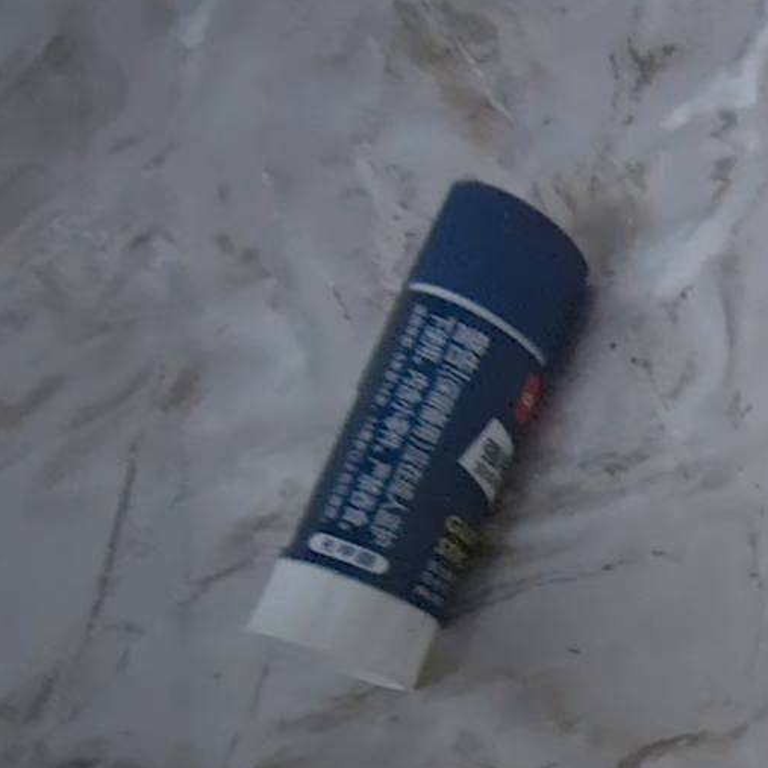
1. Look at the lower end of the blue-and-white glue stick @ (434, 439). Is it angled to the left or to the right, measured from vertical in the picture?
Left
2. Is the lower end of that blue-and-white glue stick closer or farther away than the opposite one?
Closer
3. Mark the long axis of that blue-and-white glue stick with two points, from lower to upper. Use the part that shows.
(333, 668) and (535, 209)
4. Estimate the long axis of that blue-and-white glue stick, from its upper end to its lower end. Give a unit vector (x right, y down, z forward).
(-0.42, 0.86, -0.30)
